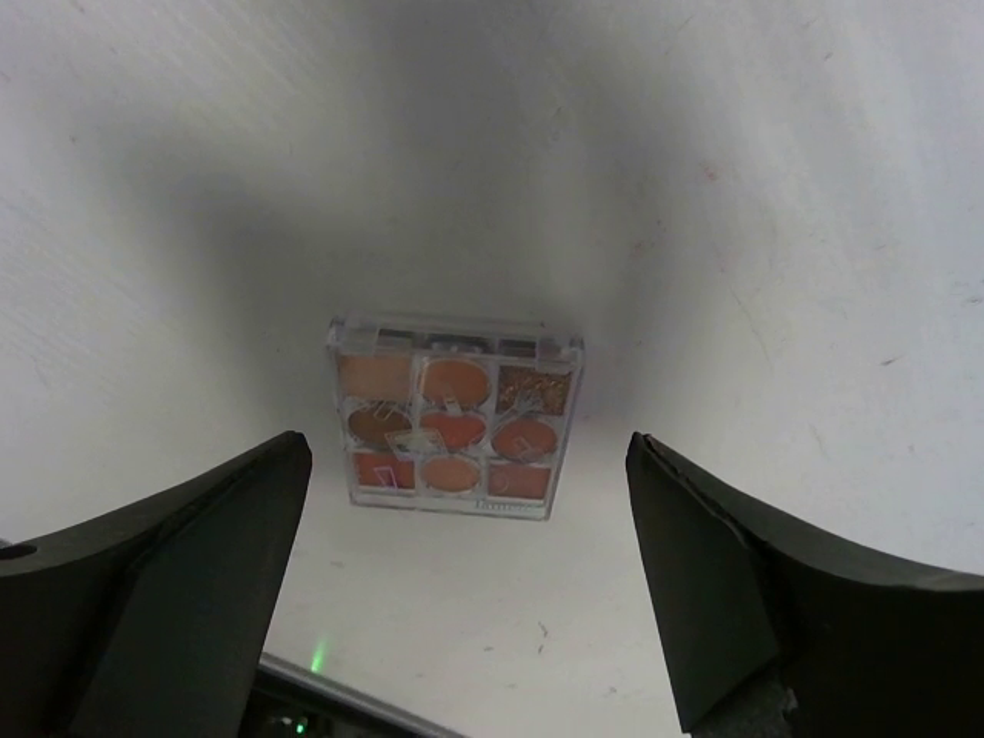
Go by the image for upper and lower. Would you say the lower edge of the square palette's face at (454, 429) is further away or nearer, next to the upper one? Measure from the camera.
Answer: Further away
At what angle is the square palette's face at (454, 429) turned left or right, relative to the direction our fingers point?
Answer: 3 deg left
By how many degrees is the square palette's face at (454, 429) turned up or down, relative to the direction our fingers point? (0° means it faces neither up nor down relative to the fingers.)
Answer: 7 deg up
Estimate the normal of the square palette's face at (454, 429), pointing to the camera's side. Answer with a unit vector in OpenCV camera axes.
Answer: x=-0.06, y=0.68, z=-0.73
